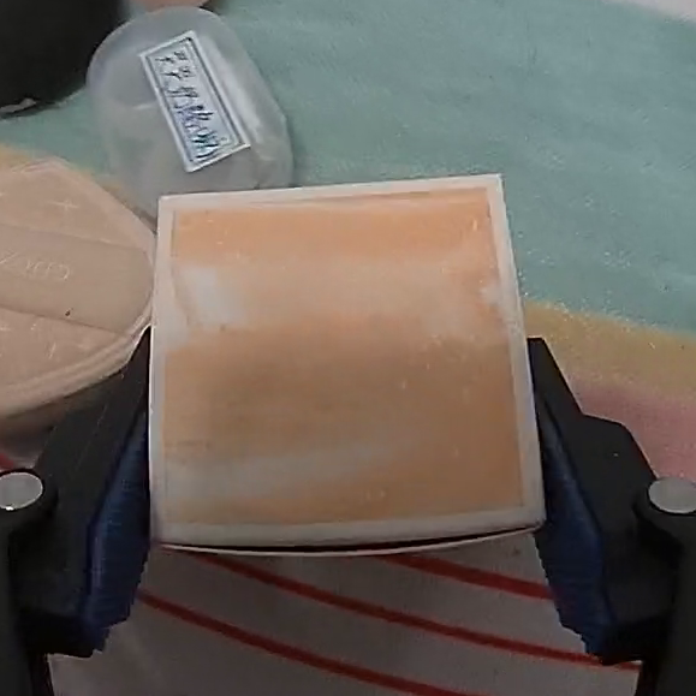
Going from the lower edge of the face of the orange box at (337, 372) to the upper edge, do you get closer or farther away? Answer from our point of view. Farther away
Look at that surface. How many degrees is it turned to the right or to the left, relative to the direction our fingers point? 4° to the left
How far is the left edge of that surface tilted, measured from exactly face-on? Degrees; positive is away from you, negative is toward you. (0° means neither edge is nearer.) 3
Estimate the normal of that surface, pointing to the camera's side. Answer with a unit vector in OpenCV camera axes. x=-0.04, y=-0.23, z=-0.97
